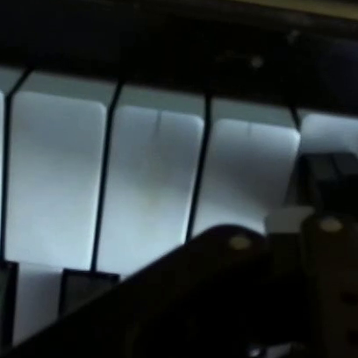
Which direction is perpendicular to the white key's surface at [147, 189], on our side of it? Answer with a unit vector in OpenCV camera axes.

x=-0.04, y=0.44, z=-0.90

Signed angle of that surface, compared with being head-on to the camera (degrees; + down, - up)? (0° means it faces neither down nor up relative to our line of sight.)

27

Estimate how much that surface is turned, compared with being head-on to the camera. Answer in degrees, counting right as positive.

-6

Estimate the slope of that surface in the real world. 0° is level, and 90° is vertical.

2 degrees.

